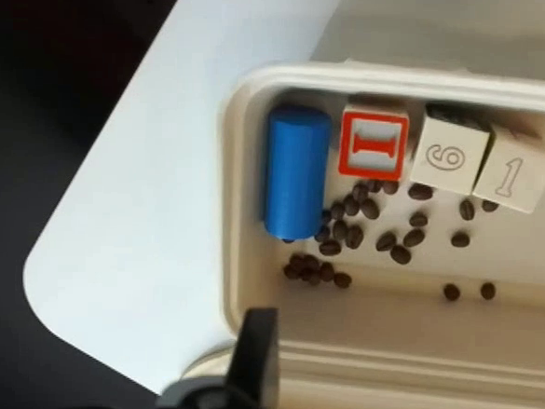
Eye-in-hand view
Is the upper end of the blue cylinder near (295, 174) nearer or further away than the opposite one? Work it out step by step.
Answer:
Ends: upper (299, 104); lower (291, 242)
Axis, lower to upper (right, down, forward): [0.04, -0.91, -0.41]
Result: Nearer
